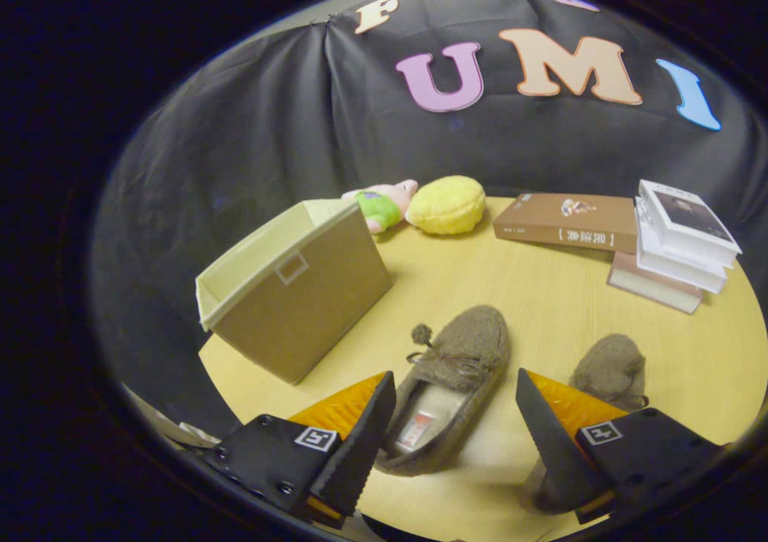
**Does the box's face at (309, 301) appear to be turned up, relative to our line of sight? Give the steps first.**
Normal (right, down, forward): x=0.70, y=0.25, z=-0.67
Result: no

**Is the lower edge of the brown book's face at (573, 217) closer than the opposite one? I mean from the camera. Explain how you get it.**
Normal (right, down, forward): x=-0.46, y=-0.75, z=-0.47
Result: yes

